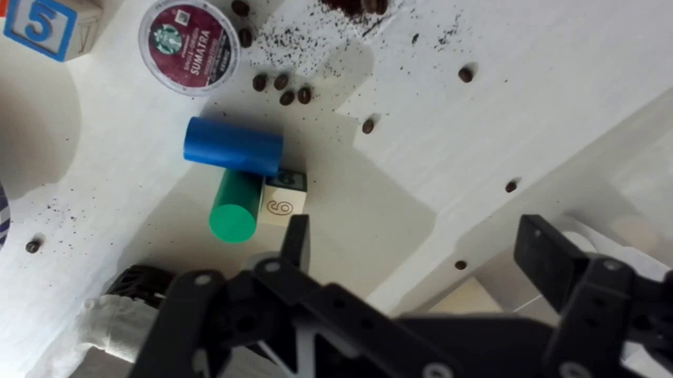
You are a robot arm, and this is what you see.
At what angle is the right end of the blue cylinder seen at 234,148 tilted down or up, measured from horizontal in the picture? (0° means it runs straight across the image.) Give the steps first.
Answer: Ends: right 280,159; left 185,136
Result: 14 degrees down.
